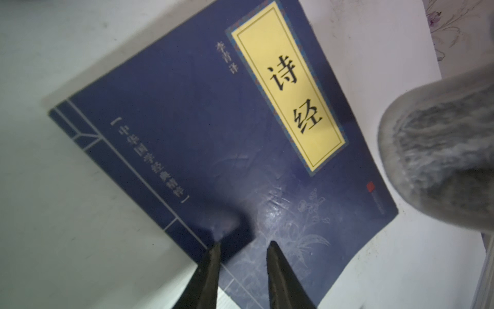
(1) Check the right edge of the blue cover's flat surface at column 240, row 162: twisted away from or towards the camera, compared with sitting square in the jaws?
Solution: away from the camera
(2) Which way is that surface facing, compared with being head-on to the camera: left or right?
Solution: right
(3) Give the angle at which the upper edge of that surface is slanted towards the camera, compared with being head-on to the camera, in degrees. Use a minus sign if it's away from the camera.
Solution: 7
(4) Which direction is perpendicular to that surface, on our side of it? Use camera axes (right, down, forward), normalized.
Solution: x=0.37, y=0.08, z=-0.93
